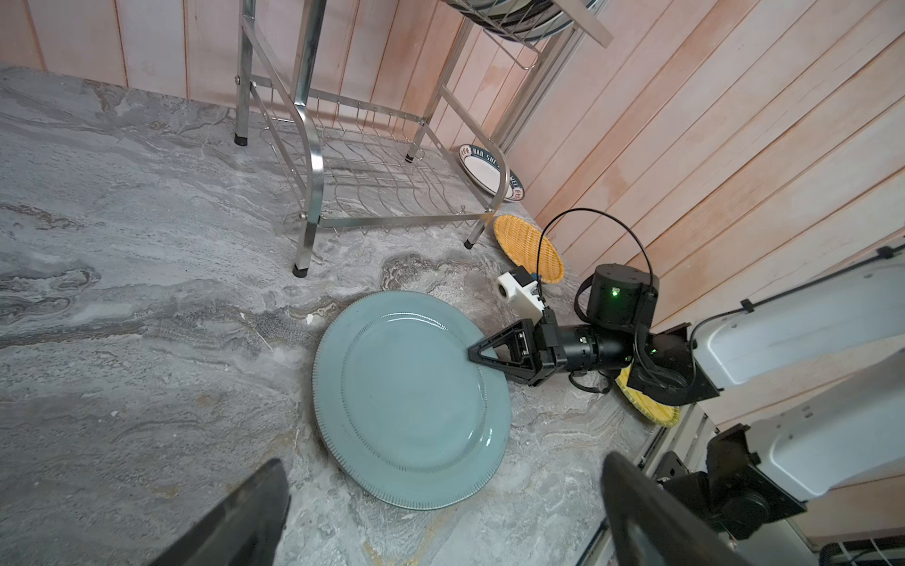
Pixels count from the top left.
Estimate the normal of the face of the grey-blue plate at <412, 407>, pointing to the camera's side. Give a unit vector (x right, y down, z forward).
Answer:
(0.47, -0.61, -0.64)
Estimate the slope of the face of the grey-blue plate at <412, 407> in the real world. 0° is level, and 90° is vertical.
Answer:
1 degree.
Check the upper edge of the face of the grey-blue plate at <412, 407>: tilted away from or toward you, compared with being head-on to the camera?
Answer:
Away.
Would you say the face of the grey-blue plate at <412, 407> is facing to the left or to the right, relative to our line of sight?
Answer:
Right.
